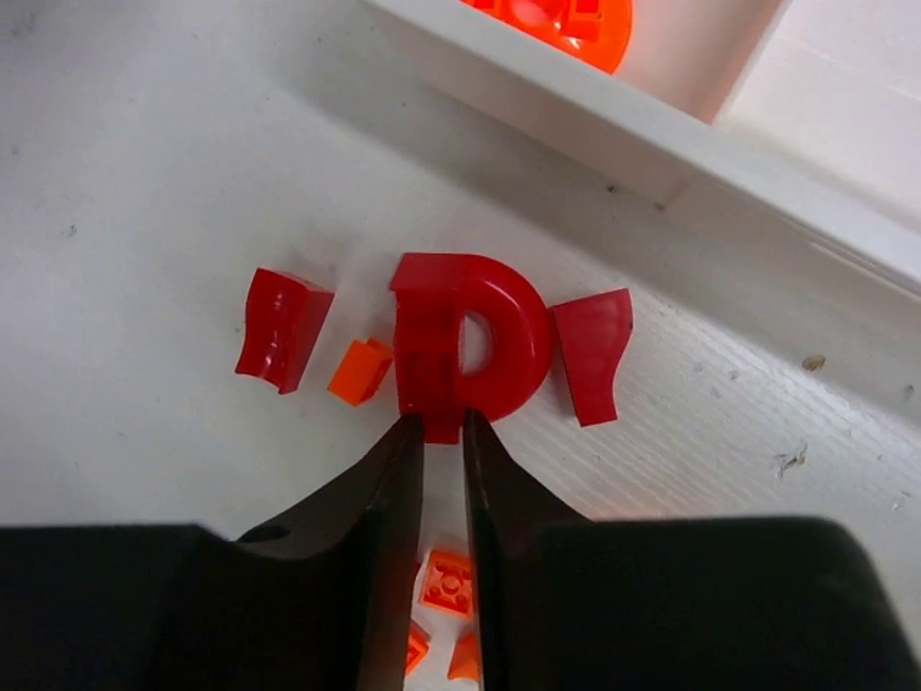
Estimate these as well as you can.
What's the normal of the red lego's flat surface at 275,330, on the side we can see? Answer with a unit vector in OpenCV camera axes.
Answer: [-0.11, 0.34, -0.94]
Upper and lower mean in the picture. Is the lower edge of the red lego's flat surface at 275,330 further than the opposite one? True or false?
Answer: true
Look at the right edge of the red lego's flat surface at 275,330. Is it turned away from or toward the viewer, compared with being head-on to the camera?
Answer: toward
